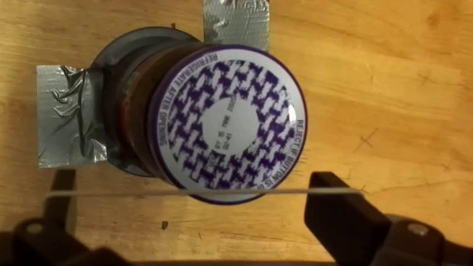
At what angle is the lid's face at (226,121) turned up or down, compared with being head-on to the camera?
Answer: down by 8 deg
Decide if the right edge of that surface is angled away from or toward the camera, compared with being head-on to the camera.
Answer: away
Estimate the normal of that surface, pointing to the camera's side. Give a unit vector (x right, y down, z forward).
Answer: x=0.39, y=0.15, z=-0.91
